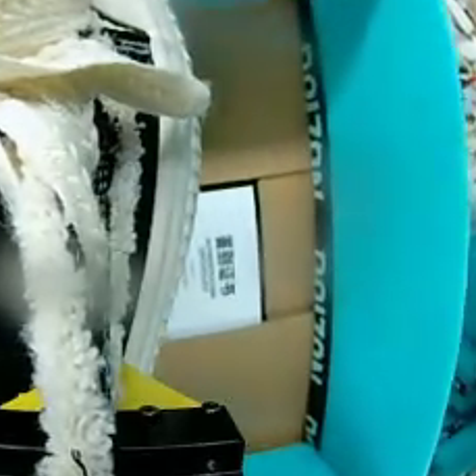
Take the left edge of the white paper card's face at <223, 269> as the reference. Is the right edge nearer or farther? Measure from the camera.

Farther.

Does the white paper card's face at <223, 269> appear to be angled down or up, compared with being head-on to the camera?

Down.

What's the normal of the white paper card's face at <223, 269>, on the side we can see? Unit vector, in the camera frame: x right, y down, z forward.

[0.26, 0.18, -0.95]

